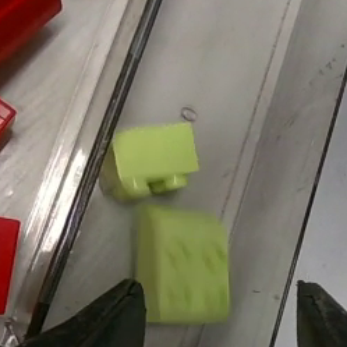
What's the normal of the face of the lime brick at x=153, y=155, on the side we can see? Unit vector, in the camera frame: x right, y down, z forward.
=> [0.36, -0.08, -0.93]
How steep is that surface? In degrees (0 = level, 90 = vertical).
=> 4 deg
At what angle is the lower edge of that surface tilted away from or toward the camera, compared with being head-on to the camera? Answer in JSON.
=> {"direction": "toward", "degrees": 7}
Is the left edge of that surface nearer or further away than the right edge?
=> nearer
